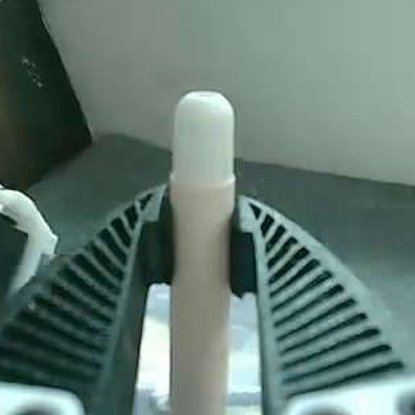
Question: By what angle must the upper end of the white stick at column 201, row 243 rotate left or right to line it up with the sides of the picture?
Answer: Turn it left by 1 deg

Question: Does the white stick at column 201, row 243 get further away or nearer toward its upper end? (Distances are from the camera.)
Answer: Nearer

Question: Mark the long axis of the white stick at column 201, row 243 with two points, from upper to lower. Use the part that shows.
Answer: column 203, row 93 and column 198, row 414

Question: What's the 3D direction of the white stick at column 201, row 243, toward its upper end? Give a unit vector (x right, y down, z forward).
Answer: x=0.01, y=-0.95, z=-0.31

